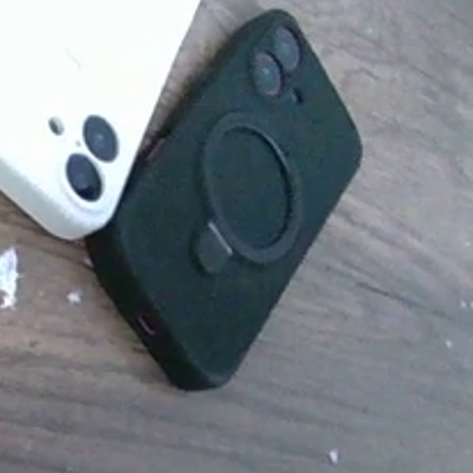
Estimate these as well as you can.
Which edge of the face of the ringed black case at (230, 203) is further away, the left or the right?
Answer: the right edge
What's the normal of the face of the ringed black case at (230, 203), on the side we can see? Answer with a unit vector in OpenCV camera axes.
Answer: [0.81, -0.24, -0.53]
